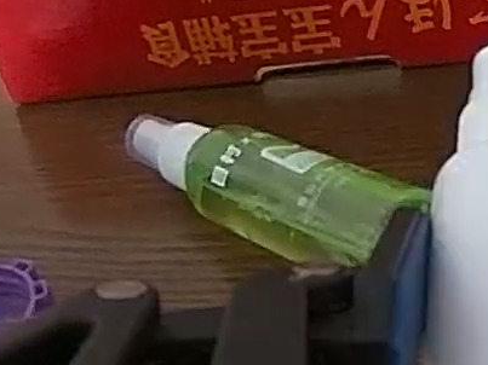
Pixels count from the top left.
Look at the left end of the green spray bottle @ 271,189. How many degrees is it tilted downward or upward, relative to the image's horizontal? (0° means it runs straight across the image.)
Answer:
Up by 20°.
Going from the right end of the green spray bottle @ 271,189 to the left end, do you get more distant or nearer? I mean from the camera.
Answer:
More distant.
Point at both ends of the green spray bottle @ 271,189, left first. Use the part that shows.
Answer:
126,133 and 418,240
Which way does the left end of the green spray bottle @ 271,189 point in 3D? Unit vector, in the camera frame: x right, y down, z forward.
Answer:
x=-0.60, y=-0.22, z=0.77
